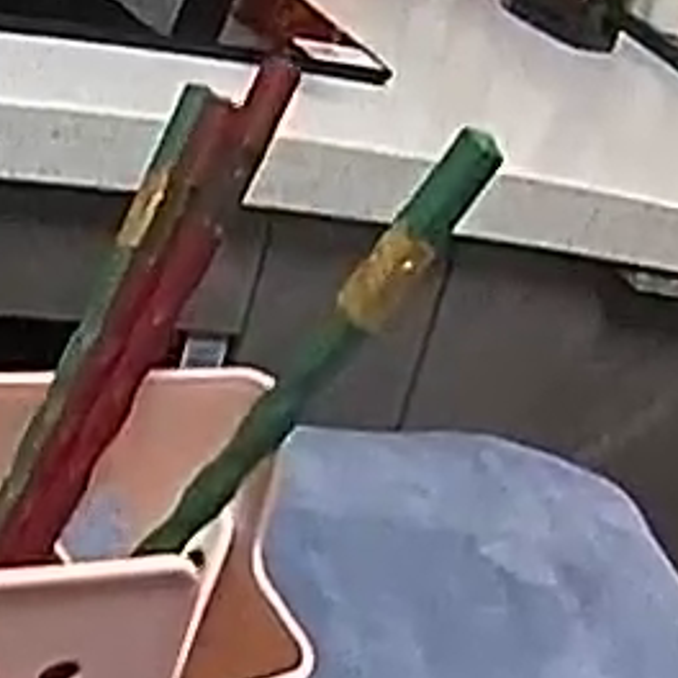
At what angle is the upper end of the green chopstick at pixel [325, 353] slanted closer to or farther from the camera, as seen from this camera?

Closer by 20 deg

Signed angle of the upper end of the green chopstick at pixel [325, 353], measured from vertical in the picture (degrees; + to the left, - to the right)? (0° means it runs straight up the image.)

-39

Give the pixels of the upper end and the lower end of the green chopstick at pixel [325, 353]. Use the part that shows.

[491, 136] and [149, 564]

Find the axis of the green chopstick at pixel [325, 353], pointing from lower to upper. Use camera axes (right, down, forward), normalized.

[0.62, -0.72, -0.31]

